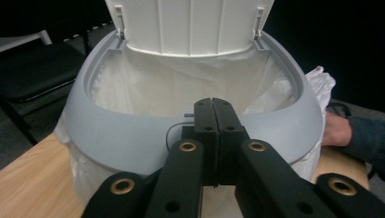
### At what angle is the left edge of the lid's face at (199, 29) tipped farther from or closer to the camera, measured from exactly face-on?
closer by 5°

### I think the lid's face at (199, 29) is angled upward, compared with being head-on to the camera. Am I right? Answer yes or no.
no

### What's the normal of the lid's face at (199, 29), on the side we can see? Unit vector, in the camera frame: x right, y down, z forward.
(0.05, 0.66, -0.75)

